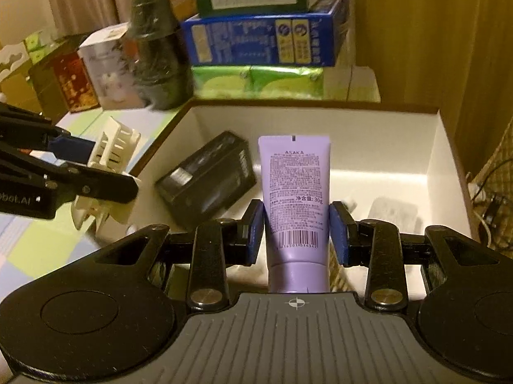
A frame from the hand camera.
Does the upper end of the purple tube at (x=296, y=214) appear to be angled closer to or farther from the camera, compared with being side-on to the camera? farther from the camera
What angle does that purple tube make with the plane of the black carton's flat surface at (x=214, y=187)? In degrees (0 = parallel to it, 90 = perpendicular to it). 31°
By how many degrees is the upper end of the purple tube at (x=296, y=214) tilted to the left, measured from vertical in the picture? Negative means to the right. 1
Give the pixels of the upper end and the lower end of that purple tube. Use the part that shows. (x=295, y=134) and (x=298, y=293)
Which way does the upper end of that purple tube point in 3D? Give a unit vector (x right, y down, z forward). (0.03, -0.94, 0.34)
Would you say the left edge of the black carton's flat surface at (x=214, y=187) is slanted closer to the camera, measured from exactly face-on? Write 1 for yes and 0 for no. 1
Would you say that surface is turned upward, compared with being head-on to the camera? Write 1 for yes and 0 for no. 0
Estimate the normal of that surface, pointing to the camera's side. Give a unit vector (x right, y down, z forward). (0.73, 0.37, -0.57)
